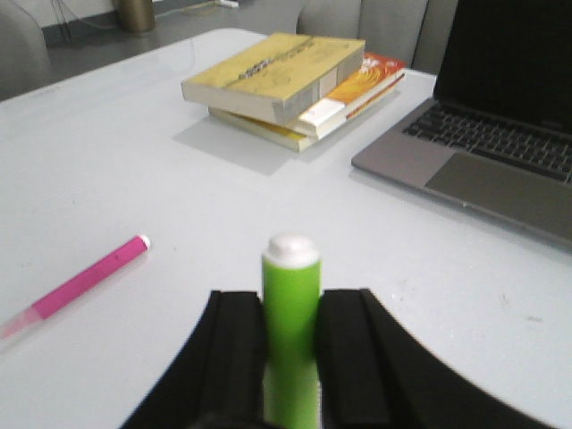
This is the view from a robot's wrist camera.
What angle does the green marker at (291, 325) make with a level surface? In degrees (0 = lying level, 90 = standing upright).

69°

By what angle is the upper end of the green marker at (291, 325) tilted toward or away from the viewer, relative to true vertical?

away by 21°

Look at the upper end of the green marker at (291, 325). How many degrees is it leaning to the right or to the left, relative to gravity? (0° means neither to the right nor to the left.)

right by 1°

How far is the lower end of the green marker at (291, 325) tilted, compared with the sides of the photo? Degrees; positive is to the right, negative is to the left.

-1

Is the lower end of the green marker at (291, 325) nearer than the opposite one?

no

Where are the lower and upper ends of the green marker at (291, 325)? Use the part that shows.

(289, 428) and (292, 233)

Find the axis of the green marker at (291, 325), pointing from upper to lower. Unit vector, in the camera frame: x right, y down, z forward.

[-0.01, 0.95, 0.32]

